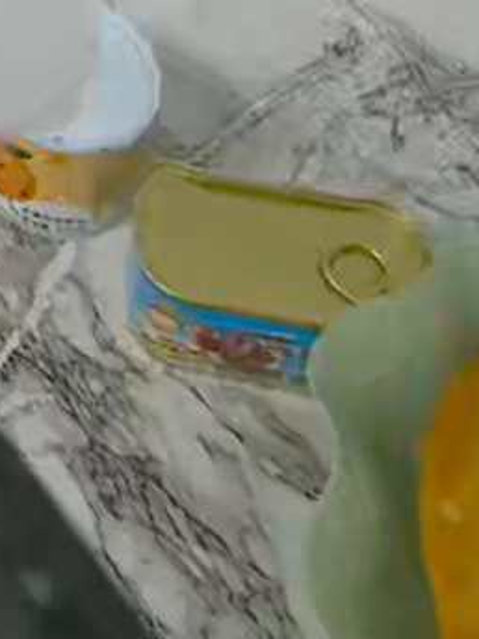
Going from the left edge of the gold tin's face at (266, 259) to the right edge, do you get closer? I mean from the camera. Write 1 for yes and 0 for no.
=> 0
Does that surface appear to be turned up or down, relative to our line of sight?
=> Up
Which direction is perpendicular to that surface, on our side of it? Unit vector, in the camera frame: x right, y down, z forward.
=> (0.16, -0.45, -0.88)
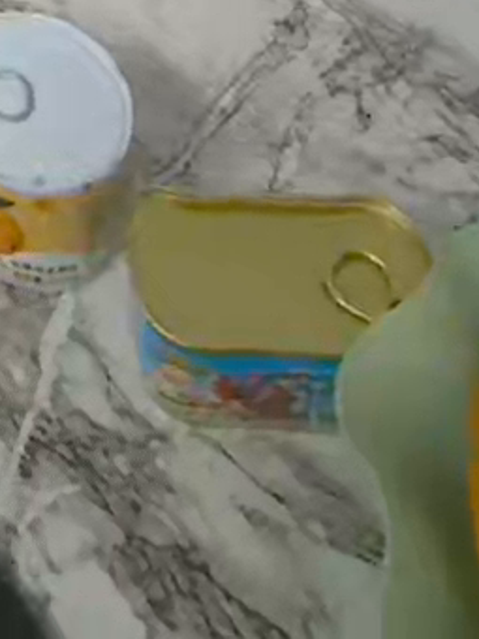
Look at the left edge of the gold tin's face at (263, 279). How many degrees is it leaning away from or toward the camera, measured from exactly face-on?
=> Toward the camera by 3°
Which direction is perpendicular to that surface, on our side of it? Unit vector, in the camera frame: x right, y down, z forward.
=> (0.04, -0.47, -0.88)
